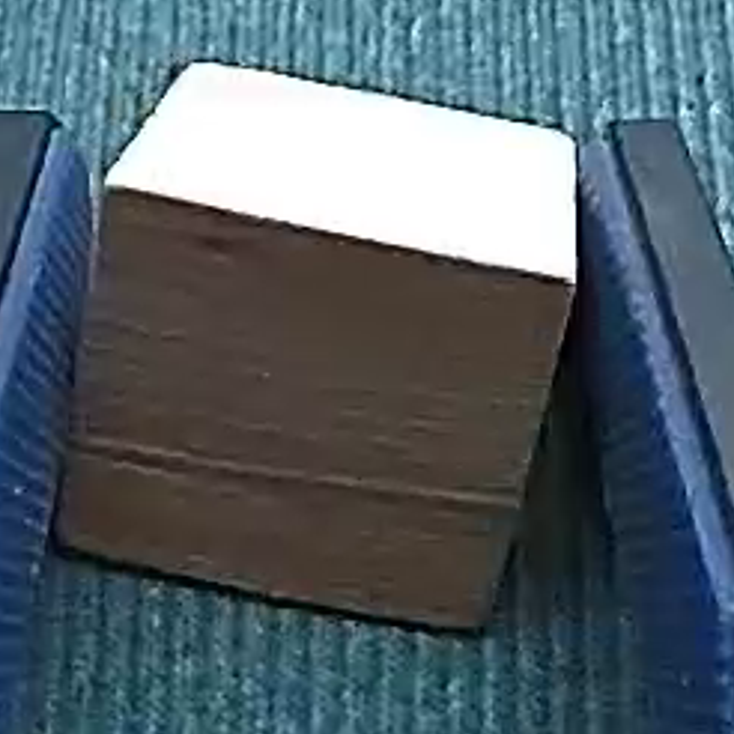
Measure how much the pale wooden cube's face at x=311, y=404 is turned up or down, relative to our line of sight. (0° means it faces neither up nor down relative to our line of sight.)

31° down

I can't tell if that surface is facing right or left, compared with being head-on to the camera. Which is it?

Left

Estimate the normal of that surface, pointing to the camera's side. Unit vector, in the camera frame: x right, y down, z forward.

(-0.12, 0.50, -0.86)

